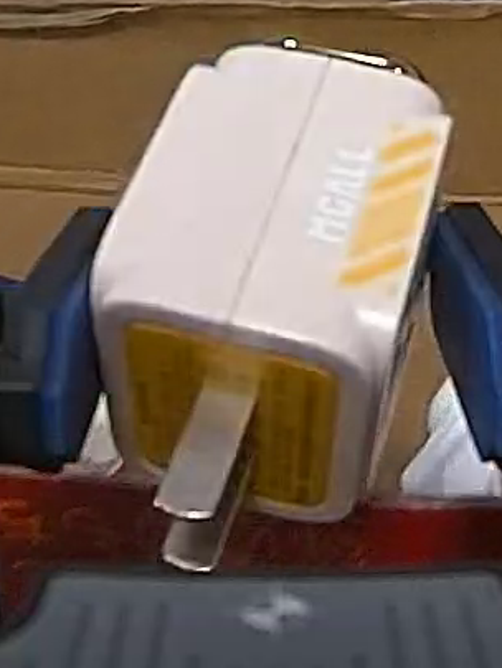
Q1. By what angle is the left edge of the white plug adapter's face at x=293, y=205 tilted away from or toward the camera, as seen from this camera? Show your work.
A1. Normal (right, down, forward): [0.01, -0.54, -0.84]
Result: 2 degrees toward the camera

